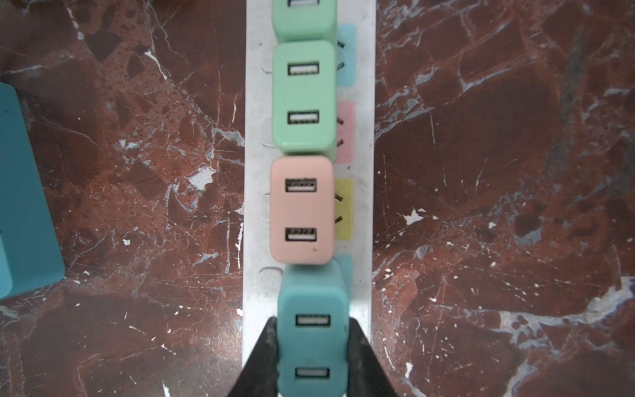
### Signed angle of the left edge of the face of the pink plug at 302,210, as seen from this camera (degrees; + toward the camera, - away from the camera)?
-7

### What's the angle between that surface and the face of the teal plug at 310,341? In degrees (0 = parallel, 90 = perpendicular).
4 degrees

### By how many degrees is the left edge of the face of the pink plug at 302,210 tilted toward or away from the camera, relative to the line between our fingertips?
6 degrees away

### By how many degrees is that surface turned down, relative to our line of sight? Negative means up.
3

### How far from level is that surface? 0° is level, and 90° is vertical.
1 degree

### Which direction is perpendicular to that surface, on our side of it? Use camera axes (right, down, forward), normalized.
[-0.06, 0.01, -1.00]

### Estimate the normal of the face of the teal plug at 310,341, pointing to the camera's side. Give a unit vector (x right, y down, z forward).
[0.01, 0.02, -1.00]

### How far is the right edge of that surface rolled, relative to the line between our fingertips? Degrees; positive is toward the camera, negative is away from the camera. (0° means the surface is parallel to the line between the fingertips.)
2

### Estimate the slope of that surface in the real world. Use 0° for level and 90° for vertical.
4 degrees

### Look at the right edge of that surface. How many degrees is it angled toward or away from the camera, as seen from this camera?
2 degrees toward

